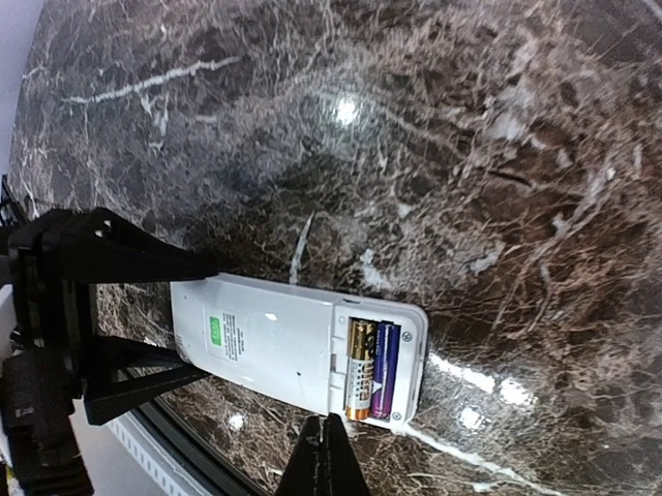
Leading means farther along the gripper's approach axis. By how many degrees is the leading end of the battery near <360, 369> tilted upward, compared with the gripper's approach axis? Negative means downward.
71

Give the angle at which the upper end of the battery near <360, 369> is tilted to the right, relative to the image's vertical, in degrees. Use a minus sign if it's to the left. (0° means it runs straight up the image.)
4

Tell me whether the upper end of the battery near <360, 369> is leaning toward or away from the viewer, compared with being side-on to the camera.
toward

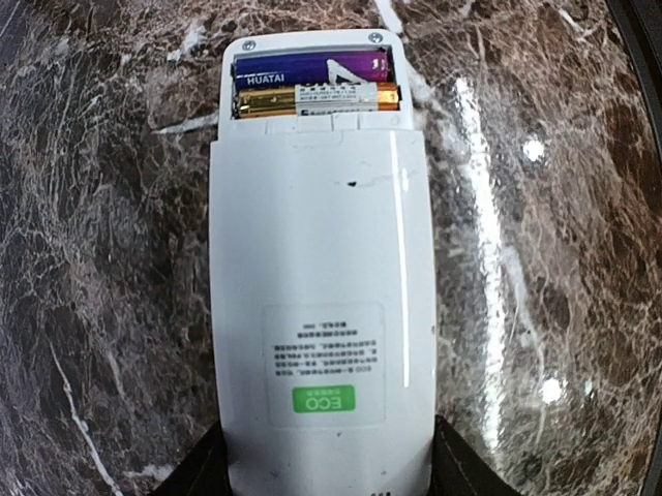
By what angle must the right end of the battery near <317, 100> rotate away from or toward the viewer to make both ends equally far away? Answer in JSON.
{"turn": "away", "degrees": 9}

